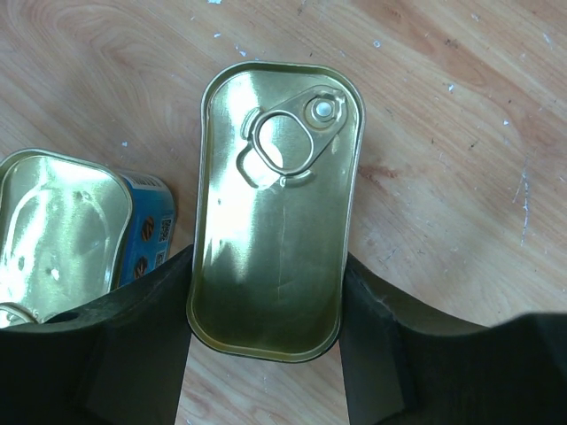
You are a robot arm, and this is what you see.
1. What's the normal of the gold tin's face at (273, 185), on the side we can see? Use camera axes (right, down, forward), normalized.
(-0.09, 0.03, -1.00)
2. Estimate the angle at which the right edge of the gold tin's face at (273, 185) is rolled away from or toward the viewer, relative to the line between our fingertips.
Toward by 6 deg.
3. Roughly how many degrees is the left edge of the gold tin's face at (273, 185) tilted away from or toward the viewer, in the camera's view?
Away by 7 deg.
